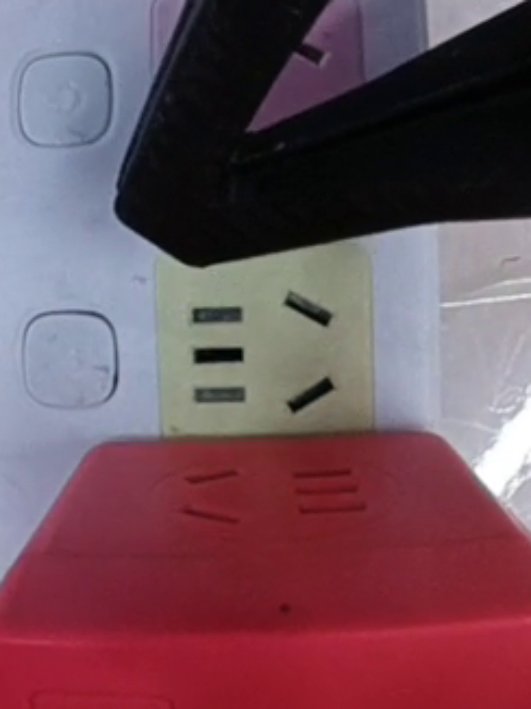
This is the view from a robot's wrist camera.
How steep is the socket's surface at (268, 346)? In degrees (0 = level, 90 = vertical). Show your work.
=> Normal (right, down, forward): (0.00, 0.14, -0.99)
Up: (0.04, 0.11, -0.99)
Result: 3°
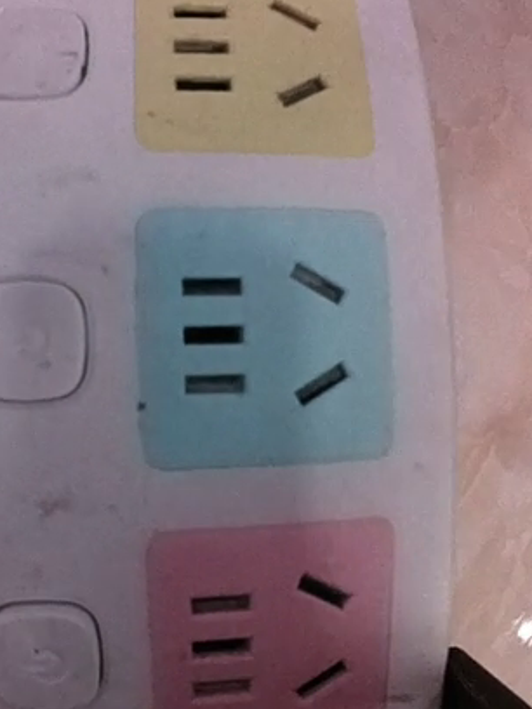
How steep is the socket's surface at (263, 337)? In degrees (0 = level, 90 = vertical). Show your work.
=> Normal (right, down, forward): (0.25, -0.08, -0.96)
Up: (0.42, -0.06, -0.90)
Result: 10°
